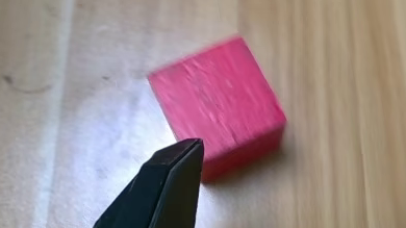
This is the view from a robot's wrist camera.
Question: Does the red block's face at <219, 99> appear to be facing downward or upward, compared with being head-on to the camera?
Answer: up

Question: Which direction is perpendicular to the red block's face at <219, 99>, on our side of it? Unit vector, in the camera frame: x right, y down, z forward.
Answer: [-0.04, -0.32, -0.94]

